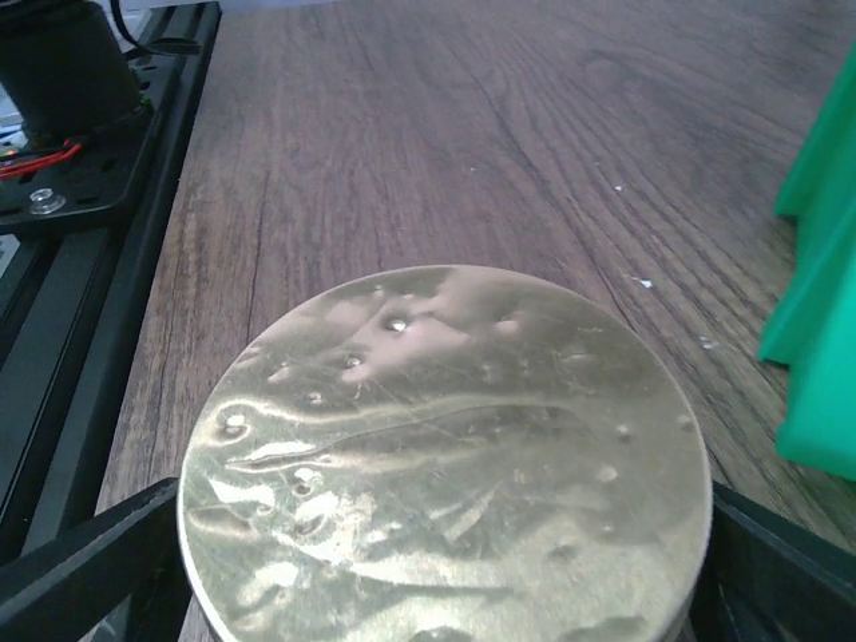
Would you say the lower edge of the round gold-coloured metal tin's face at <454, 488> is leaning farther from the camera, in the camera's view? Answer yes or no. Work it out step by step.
Normal (right, down, forward): (-0.05, -0.67, -0.74)
Result: No.

